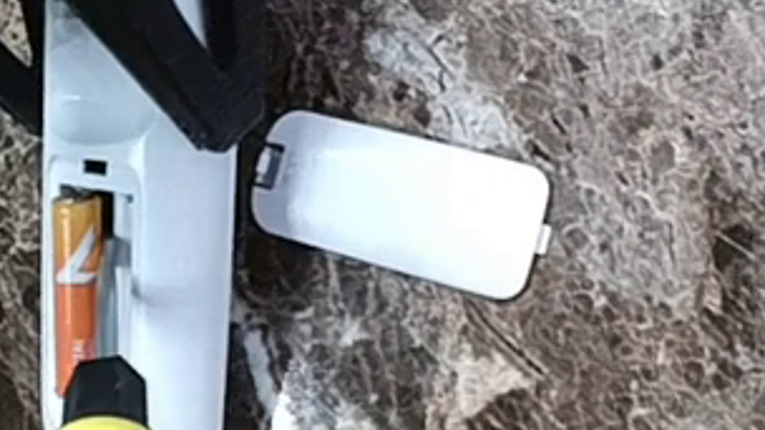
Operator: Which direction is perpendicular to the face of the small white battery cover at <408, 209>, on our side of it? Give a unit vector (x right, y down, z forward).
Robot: [-0.21, -0.11, -0.97]
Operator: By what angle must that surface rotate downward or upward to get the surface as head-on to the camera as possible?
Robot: Turn it downward by 7 degrees
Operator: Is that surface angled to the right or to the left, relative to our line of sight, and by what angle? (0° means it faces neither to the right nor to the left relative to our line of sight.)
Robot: To the left by 10 degrees
